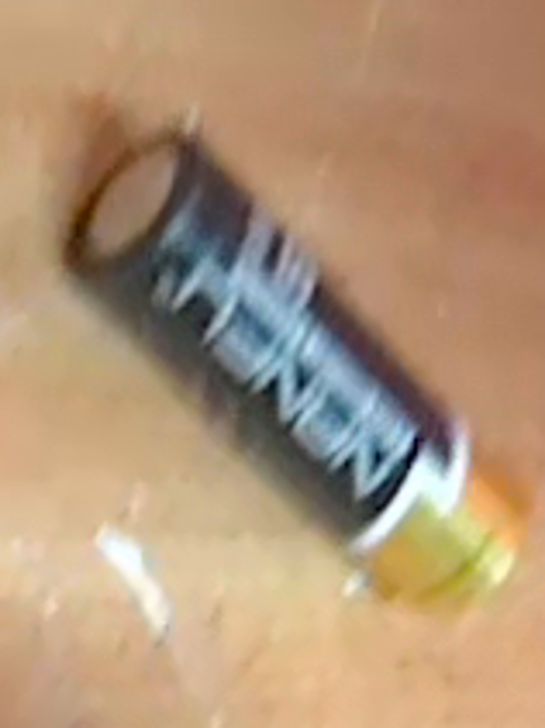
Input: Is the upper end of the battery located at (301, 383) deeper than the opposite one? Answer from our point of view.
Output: no
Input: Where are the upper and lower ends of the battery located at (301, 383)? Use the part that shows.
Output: (108, 170) and (490, 593)
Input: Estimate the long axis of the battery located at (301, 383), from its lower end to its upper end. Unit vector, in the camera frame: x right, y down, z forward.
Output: (-0.61, -0.61, -0.50)
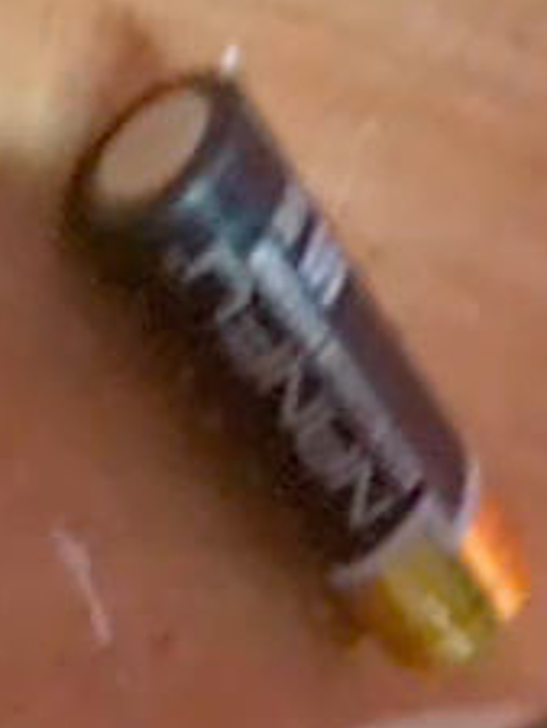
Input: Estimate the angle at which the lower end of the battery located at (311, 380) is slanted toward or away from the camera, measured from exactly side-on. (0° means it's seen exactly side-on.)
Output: away from the camera by 34 degrees
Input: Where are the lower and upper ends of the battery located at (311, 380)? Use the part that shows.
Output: (485, 651) and (132, 100)
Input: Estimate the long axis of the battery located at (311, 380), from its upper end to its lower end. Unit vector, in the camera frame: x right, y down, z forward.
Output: (0.49, 0.68, 0.54)
